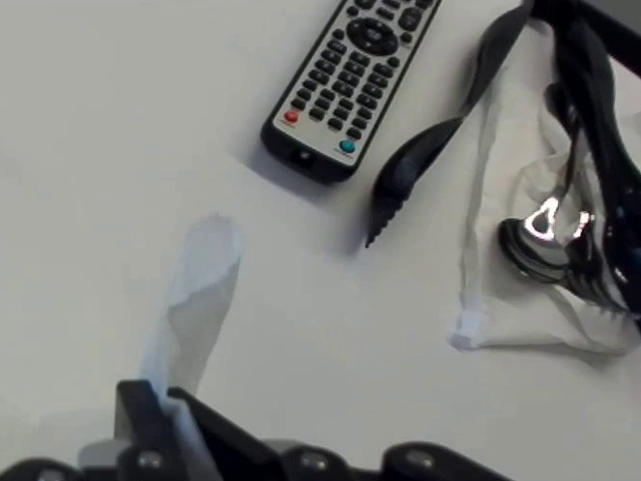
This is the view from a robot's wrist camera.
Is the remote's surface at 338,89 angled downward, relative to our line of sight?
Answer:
No.
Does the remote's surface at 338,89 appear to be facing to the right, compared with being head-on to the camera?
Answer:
Yes.
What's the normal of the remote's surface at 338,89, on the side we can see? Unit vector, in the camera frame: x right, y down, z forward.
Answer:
[0.45, -0.57, -0.68]
